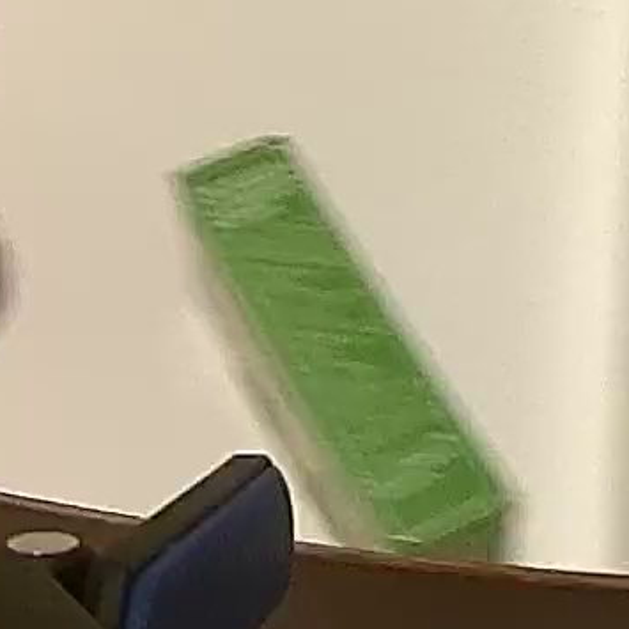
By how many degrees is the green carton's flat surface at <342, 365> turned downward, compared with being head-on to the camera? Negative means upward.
-32
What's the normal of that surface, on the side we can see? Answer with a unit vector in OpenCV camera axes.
x=-0.06, y=-0.56, z=-0.83
